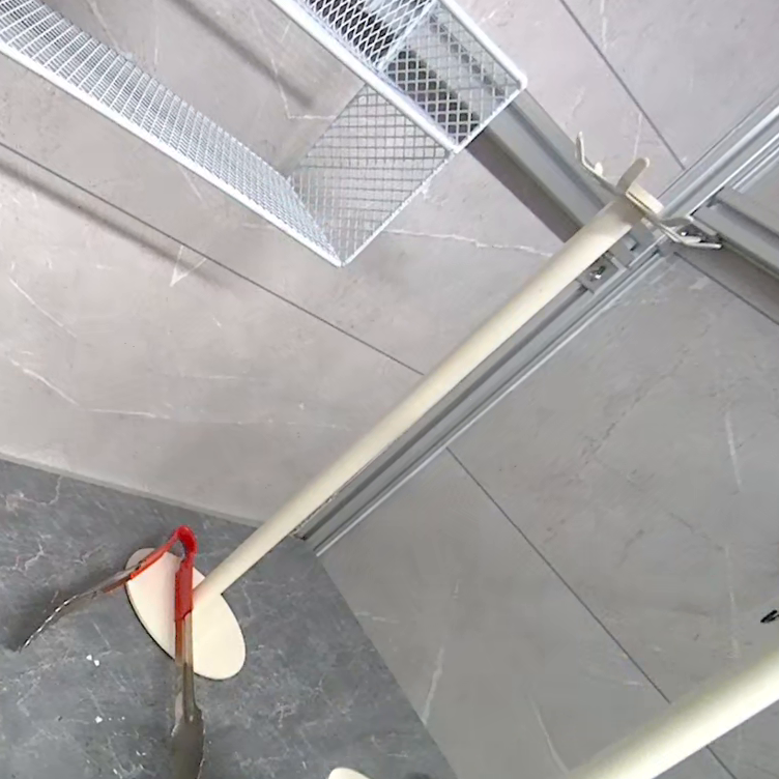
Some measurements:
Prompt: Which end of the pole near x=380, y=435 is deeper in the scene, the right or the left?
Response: The left end

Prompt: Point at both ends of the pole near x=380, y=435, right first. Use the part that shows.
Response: x=637, y=204 and x=195, y=601

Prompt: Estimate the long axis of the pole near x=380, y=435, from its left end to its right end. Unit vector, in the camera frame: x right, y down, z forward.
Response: [0.70, -0.68, -0.22]

